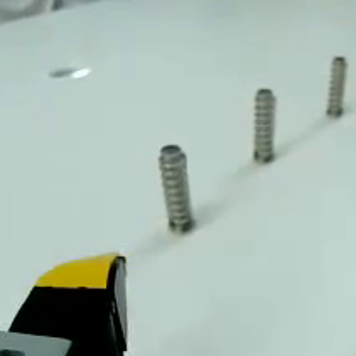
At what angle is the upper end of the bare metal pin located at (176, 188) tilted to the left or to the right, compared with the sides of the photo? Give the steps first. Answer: Ends: upper (170, 145); lower (182, 232)
Result: 8 degrees left
